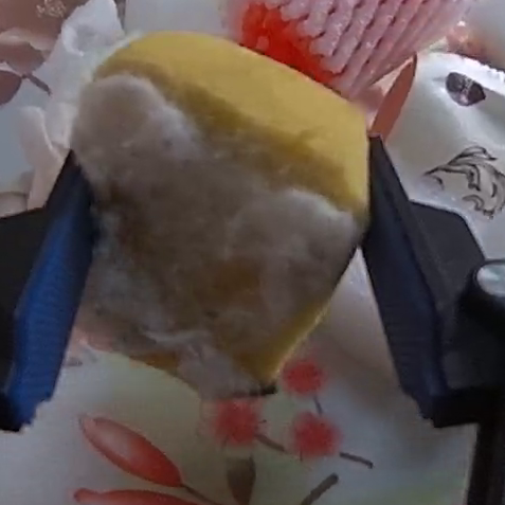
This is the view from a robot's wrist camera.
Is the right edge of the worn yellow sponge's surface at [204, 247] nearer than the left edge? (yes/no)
yes
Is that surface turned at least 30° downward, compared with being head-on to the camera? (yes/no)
no
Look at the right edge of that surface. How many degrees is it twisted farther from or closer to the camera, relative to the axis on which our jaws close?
14° closer
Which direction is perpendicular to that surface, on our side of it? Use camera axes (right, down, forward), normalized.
x=-0.19, y=0.37, z=-0.91
